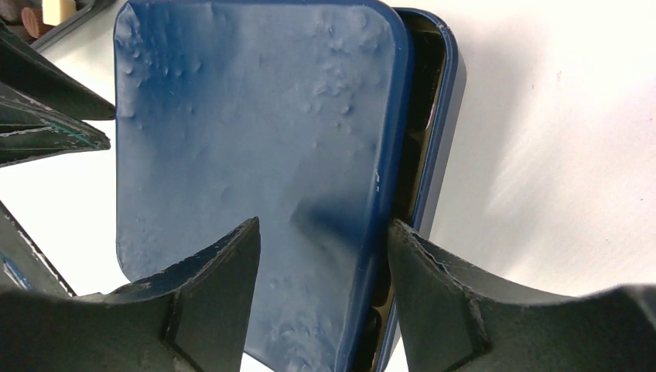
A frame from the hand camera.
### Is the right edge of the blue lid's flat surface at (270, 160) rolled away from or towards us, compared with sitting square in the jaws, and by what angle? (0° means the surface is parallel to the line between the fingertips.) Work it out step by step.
Normal (right, down, forward): x=-0.46, y=0.12, z=-0.88
Line between the fingertips: x=1.00, y=0.00, z=0.00
Result: 28 deg towards us

